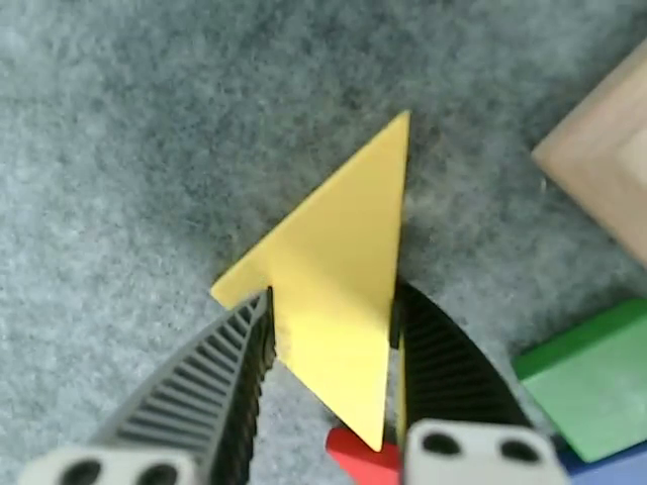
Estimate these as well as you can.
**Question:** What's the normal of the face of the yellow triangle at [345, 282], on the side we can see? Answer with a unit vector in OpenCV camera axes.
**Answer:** (-0.16, 0.36, -0.92)

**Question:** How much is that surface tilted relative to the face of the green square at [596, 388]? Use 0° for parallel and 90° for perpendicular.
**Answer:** 2°

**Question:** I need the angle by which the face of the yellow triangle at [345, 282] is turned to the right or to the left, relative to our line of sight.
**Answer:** 8° to the left

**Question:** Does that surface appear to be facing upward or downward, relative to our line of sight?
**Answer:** downward

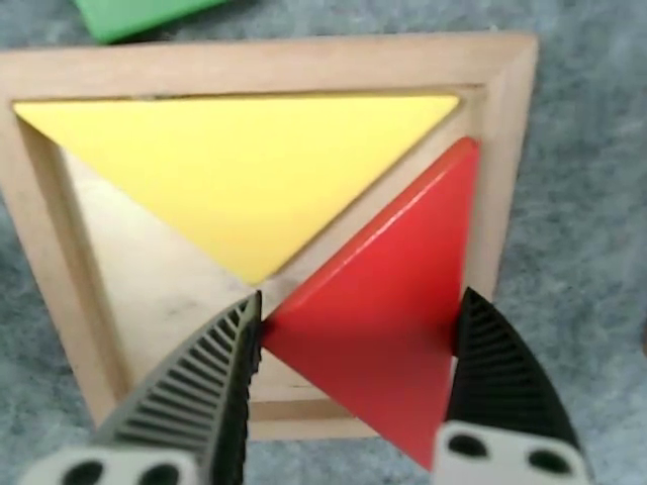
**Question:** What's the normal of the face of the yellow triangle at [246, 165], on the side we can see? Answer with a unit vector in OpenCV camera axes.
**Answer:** (0.05, 0.47, -0.88)

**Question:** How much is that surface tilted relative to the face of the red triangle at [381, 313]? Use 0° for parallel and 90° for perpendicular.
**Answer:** 4°

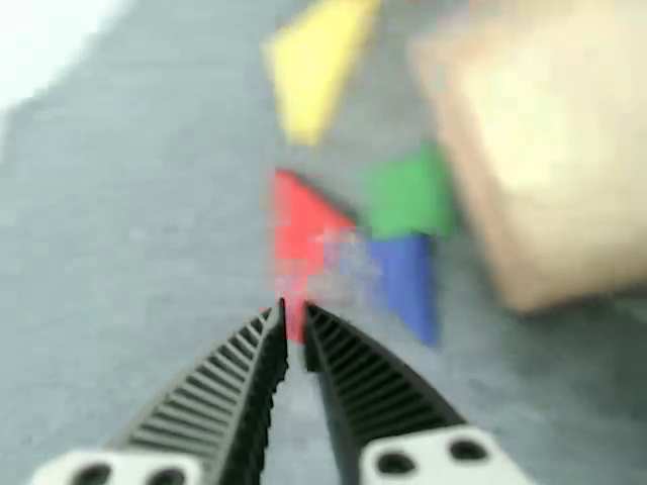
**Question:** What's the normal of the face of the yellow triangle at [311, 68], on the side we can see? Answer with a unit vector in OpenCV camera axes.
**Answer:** (-0.49, -0.25, -0.83)

